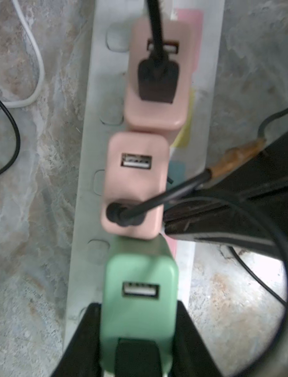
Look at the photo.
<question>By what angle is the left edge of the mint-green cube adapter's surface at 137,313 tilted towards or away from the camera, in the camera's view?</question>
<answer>0 deg</answer>
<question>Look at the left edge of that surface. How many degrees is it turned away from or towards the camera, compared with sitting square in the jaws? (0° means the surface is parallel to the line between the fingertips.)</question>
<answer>0 deg</answer>
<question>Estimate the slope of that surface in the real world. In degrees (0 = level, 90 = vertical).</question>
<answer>5 deg</answer>
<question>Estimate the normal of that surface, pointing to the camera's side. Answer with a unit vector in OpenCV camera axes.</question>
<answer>(0.04, 0.04, -1.00)</answer>
